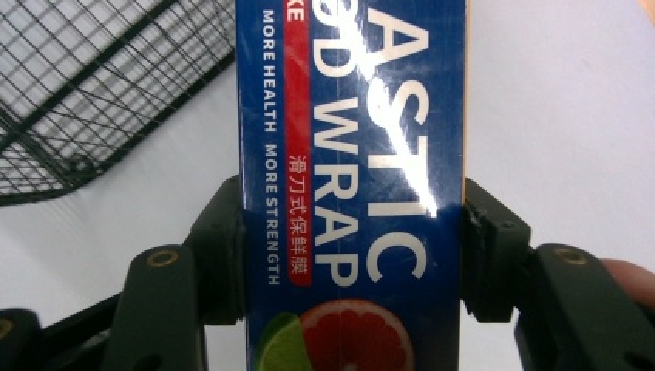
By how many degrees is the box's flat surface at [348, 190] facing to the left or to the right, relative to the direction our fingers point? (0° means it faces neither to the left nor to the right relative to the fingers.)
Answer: 3 deg right
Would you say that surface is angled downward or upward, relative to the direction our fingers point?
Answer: up
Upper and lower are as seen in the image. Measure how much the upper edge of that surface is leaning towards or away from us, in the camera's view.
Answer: 8 deg towards
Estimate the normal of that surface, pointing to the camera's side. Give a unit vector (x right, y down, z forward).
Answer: x=0.06, y=0.12, z=-0.99
